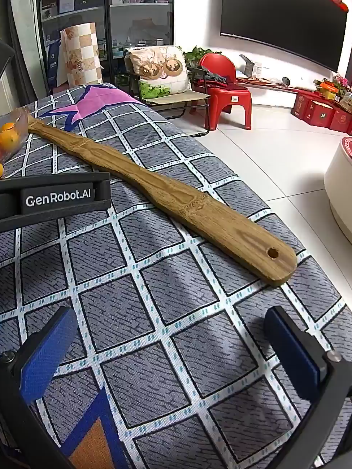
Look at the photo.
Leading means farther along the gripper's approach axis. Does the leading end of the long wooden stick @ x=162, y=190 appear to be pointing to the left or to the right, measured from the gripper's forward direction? to the left
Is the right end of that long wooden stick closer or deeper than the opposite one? closer
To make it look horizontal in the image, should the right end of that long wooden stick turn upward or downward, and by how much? turn it upward by 30°
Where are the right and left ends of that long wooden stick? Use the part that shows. x=292, y=274 and x=26, y=121
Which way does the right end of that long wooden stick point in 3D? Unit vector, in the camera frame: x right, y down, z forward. (0.76, 0.52, -0.38)
